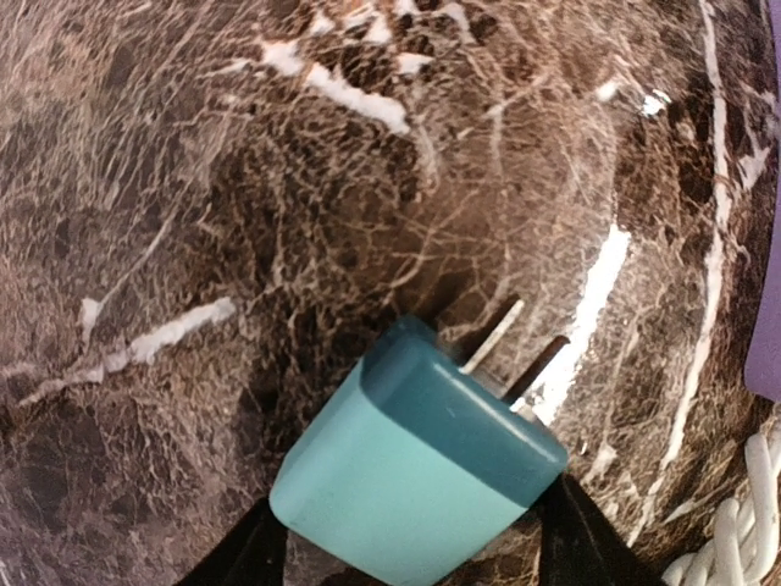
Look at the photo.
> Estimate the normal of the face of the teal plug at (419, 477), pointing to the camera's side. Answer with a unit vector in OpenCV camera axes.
x=0.01, y=0.17, z=-0.99
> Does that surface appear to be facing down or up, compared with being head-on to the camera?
down
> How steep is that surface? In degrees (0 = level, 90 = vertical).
3 deg
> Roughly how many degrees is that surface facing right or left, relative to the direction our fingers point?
0 deg
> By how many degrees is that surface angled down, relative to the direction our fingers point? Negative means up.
-14
